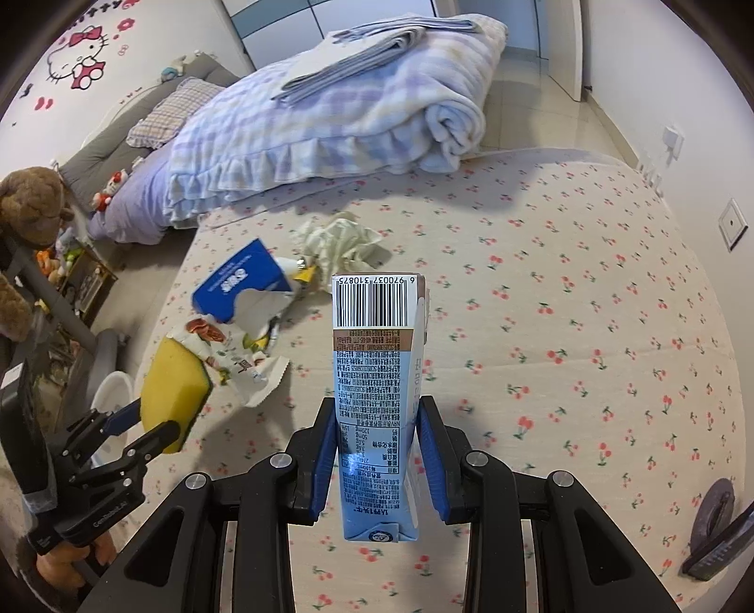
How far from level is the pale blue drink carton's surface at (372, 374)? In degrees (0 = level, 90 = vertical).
31 degrees
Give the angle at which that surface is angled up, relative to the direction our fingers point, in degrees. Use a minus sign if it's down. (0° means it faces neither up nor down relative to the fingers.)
12
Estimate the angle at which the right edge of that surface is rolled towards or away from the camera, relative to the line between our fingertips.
towards the camera by 5 degrees
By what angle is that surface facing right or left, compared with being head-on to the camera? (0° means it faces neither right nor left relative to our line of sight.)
left by 6 degrees
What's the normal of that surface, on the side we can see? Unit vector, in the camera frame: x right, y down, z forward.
(-0.09, -0.04, -1.00)
